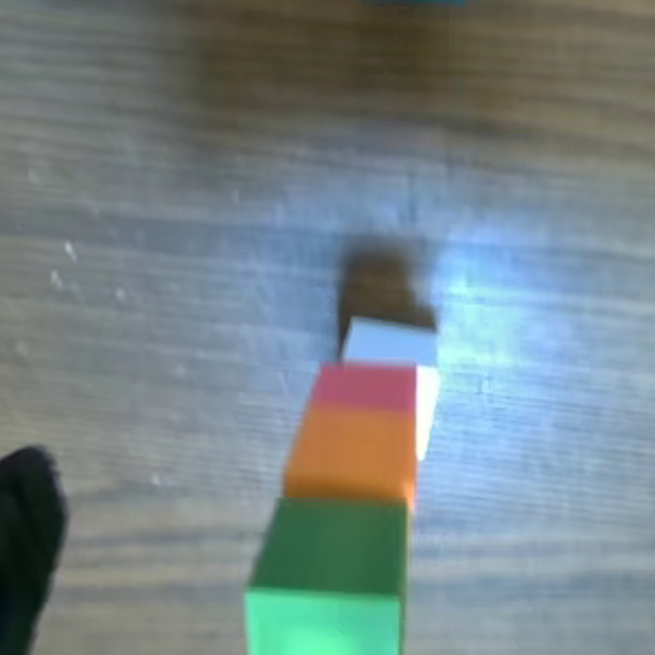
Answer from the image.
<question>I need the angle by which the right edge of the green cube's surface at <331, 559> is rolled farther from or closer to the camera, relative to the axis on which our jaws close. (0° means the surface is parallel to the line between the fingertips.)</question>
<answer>Closer to the camera by 3 deg</answer>
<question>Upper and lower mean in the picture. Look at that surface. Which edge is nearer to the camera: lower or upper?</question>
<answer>The lower edge</answer>
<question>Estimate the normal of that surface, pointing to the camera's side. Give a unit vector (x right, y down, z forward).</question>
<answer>(-0.06, -0.88, -0.47)</answer>
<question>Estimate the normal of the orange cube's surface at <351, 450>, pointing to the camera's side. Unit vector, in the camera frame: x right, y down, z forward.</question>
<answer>(0.00, -0.90, -0.43)</answer>
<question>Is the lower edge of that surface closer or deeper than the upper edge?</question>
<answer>Closer</answer>
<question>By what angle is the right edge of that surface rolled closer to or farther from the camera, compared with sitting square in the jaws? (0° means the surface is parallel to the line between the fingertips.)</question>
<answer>0 deg</answer>
